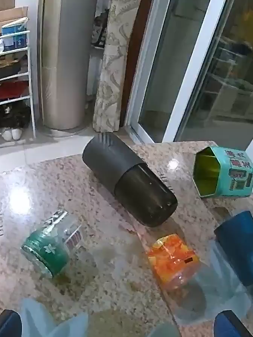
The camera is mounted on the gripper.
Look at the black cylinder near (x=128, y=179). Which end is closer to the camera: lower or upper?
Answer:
The lower end.
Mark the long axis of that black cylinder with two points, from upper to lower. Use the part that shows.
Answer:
(x=91, y=139) and (x=164, y=221)
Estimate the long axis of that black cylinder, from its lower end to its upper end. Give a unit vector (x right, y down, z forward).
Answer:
[-0.62, -0.69, 0.37]
